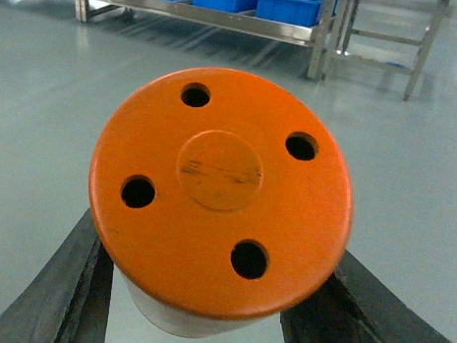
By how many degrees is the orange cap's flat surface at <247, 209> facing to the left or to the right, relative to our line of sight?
13° right

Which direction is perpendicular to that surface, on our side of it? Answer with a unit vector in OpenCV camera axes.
[0.19, -0.11, -0.98]

